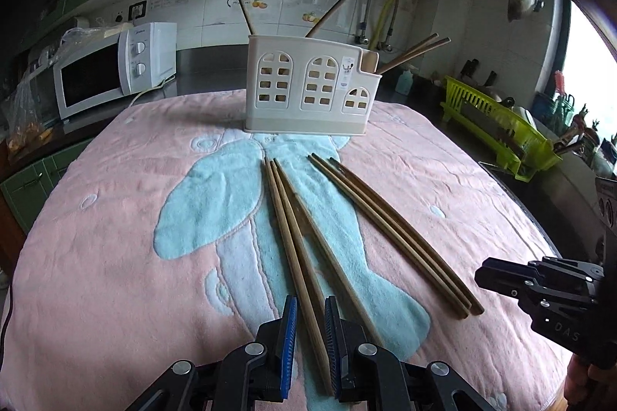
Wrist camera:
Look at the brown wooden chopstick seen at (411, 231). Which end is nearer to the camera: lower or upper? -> lower
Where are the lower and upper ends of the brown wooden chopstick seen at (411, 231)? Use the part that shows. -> (483, 312) and (330, 157)
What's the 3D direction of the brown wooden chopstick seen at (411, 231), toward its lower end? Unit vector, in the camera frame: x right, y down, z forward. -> (0.53, 0.61, -0.59)
